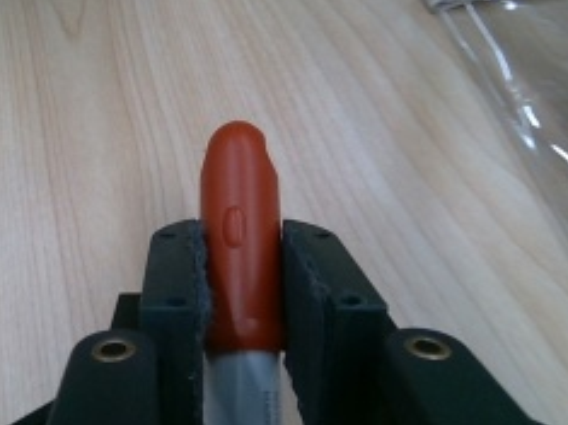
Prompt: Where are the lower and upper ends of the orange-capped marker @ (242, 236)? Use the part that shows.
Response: (249, 352) and (235, 121)

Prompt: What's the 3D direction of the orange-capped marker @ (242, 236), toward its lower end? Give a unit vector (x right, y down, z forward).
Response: [0.09, 0.88, -0.47]

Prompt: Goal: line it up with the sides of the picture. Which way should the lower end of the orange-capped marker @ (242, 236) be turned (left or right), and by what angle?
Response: Turn it left by 4 degrees

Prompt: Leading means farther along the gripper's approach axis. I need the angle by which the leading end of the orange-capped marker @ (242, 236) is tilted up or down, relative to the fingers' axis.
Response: Up by 45 degrees

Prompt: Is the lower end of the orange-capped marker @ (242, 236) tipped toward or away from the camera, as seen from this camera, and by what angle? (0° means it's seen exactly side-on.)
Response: Toward the camera by 27 degrees

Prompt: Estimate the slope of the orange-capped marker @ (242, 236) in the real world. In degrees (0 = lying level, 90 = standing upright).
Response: 1 degree

